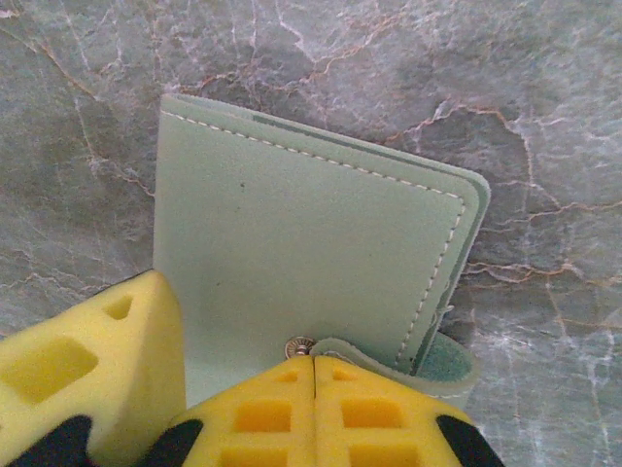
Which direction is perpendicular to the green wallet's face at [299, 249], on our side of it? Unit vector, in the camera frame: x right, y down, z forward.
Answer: x=-0.33, y=0.30, z=-0.89
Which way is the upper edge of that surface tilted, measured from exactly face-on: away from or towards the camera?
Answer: towards
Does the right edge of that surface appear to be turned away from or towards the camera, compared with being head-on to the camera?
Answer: towards
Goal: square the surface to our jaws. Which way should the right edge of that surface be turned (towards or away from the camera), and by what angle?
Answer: turn it 19 deg away from the camera
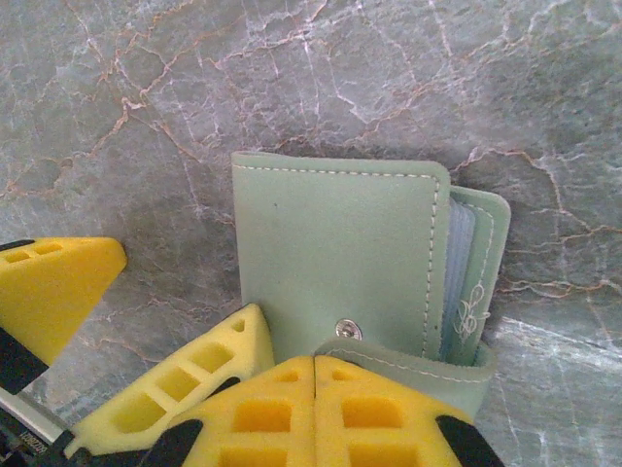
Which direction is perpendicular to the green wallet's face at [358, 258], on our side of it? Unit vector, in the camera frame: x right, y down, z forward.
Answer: x=-0.57, y=0.29, z=-0.77
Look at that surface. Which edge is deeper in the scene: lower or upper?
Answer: lower
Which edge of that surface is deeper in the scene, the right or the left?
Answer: left
